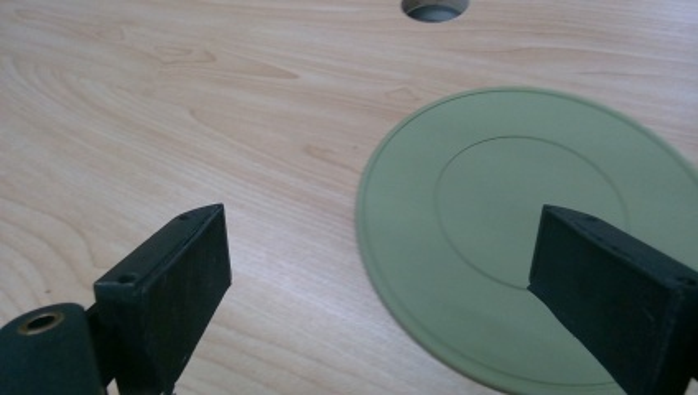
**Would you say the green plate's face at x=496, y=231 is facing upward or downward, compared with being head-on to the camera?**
upward

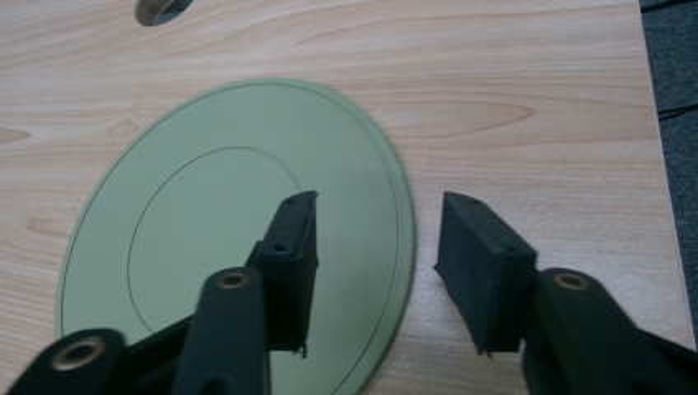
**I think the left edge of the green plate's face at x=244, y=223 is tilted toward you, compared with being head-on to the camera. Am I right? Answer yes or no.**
no

